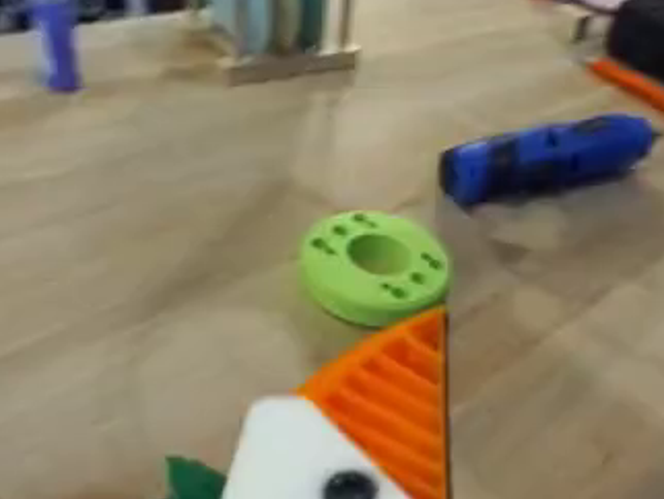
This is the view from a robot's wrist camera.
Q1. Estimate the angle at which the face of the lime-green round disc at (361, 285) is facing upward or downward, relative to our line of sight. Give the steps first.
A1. Normal (right, down, forward): x=0.14, y=-0.77, z=-0.63
Result: Up by 48 degrees.

